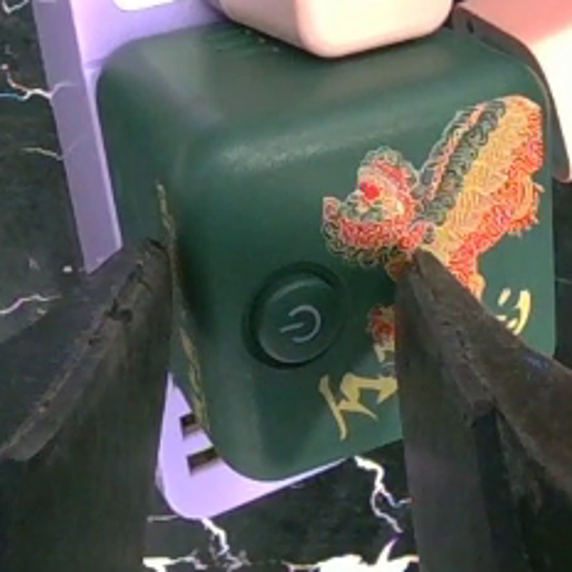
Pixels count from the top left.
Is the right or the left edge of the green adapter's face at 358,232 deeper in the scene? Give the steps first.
Normal (right, down, forward): [0.36, 0.39, -0.85]
Result: Right

